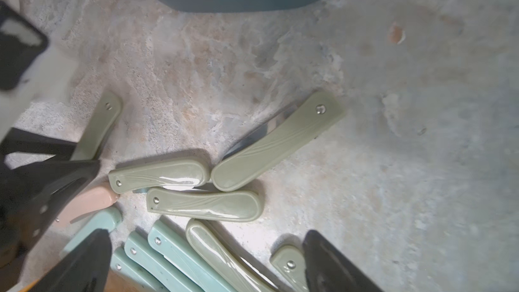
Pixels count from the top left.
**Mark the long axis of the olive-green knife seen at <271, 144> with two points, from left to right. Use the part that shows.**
<214, 184> and <336, 99>

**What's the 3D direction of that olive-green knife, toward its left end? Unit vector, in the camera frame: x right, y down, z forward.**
[-0.81, 0.55, 0.22]

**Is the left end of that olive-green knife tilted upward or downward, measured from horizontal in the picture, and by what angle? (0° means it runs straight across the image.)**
35 degrees downward

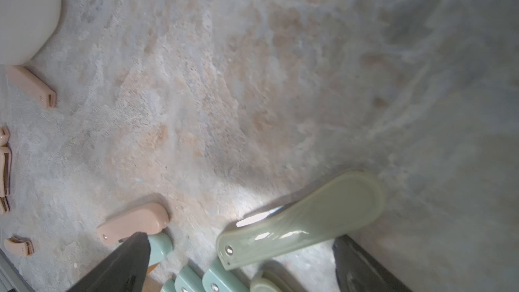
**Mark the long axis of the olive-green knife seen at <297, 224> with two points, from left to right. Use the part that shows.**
<217, 256> and <384, 189>

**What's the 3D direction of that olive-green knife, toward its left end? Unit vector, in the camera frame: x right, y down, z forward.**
[-0.79, 0.49, 0.38]

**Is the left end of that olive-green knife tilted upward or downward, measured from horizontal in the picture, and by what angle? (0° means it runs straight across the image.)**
22 degrees downward

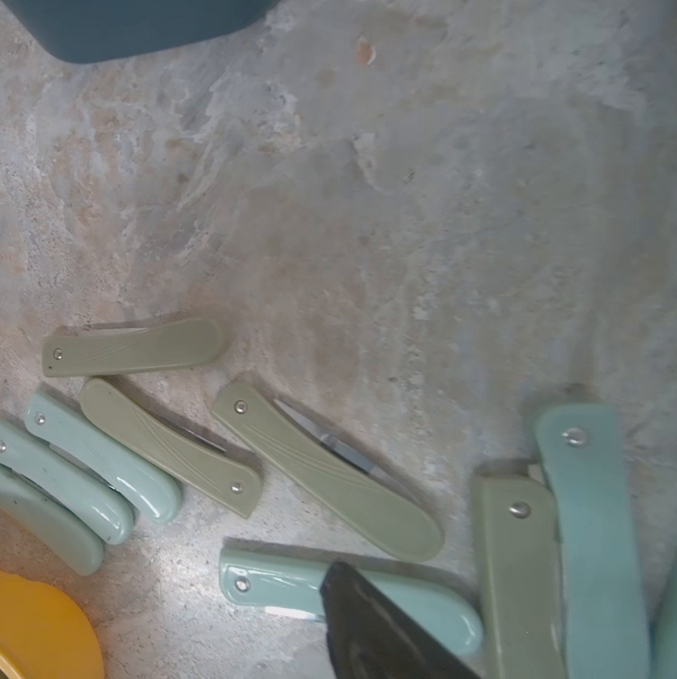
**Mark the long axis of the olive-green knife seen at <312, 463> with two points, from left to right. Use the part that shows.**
<221, 391> and <433, 559>

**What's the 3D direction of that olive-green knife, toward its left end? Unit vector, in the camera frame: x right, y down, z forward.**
[-0.82, -0.57, -0.06]

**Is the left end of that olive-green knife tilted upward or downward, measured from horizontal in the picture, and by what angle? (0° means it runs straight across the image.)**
39 degrees upward

